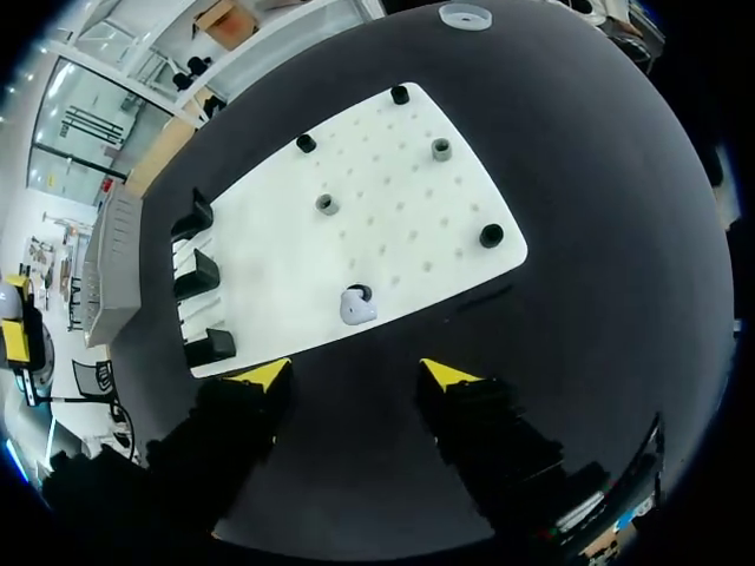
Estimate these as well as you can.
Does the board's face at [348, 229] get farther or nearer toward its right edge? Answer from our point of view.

Nearer

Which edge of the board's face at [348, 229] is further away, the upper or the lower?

The upper edge

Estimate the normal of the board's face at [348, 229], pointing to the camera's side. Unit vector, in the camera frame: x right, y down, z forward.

x=-0.27, y=-0.08, z=-0.96

